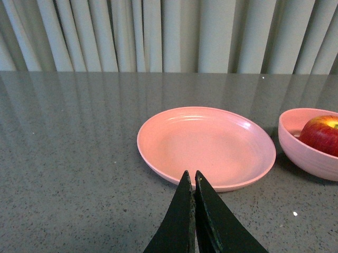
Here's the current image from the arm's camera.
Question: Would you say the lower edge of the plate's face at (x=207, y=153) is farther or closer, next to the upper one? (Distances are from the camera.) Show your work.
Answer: Normal (right, down, forward): (0.02, -0.84, -0.54)
Result: closer

